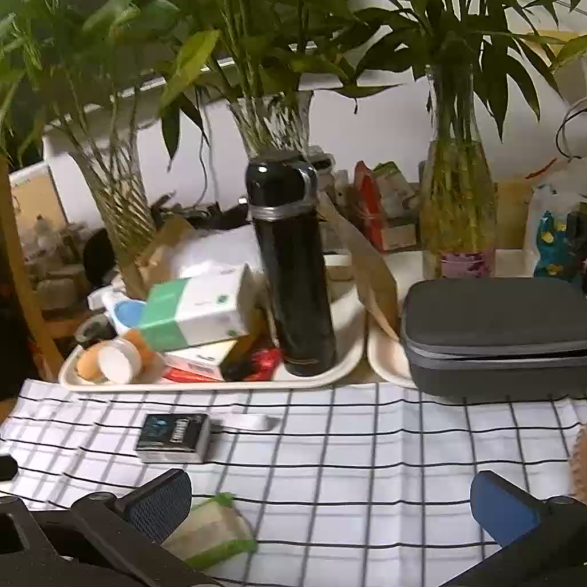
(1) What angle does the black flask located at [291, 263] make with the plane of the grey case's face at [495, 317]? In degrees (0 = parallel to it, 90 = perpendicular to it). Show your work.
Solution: Ends: upper [273, 150]; lower [311, 376]
Axis, lower to upper (right, down, forward): x=-0.15, y=-0.85, z=-0.50
Other normal: x=-0.23, y=-0.88, z=-0.42
Result: 83°
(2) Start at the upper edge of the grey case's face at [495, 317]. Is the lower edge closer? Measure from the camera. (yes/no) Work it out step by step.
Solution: Normal (right, down, forward): x=-0.23, y=-0.88, z=-0.42
Result: yes
